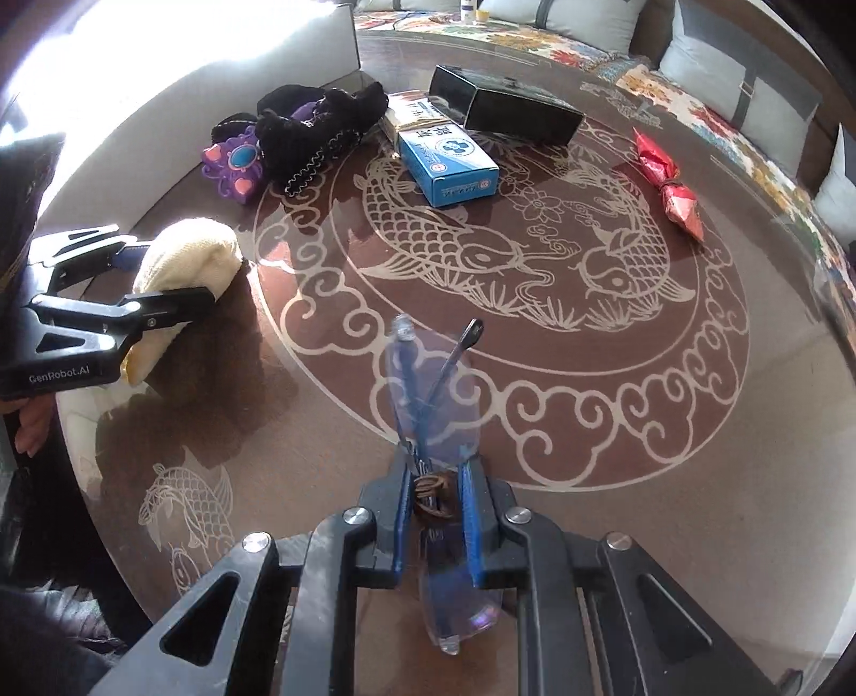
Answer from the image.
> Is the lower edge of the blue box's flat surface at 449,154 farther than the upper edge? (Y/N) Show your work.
Normal (right, down, forward): (-0.02, -0.42, -0.91)
Result: N
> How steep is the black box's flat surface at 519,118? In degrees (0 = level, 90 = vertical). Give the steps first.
Normal (right, down, forward): (0.41, 0.85, -0.35)
Up: (-0.03, -0.39, -0.92)
Result: 89 degrees
